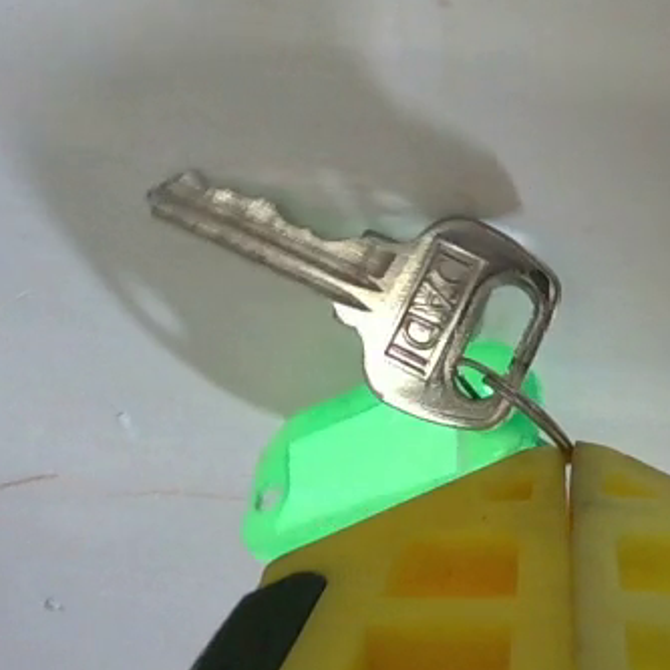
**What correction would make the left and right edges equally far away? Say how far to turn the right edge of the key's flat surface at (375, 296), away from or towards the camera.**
turn it 16° away from the camera

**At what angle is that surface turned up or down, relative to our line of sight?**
6° down

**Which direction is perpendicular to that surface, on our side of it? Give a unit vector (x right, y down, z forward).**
x=-0.32, y=0.15, z=-0.93

